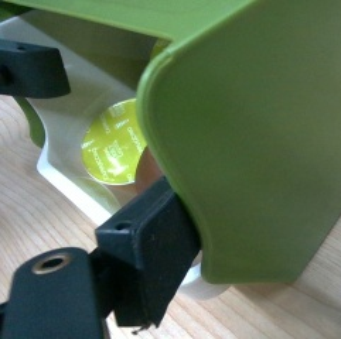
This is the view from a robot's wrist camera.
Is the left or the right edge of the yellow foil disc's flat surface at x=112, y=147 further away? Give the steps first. Normal (right, down, forward): (-0.45, -0.40, -0.80)
Result: Left
